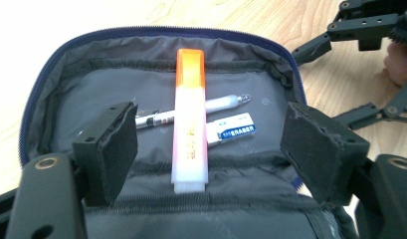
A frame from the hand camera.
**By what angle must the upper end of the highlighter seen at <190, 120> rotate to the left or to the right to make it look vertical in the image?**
Turn it left by 1 deg

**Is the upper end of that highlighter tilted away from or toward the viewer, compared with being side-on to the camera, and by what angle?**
Away by 28 deg

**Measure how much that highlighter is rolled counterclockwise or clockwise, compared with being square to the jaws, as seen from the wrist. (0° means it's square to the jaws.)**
0 deg

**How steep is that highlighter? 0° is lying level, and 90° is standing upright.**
2 deg

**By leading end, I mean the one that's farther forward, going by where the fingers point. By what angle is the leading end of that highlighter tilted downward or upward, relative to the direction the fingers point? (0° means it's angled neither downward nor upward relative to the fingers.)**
Up by 47 deg

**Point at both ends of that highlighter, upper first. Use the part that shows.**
<191, 49> and <189, 192>

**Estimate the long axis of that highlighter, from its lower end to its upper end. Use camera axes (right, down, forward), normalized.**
[-0.02, -0.90, 0.43]

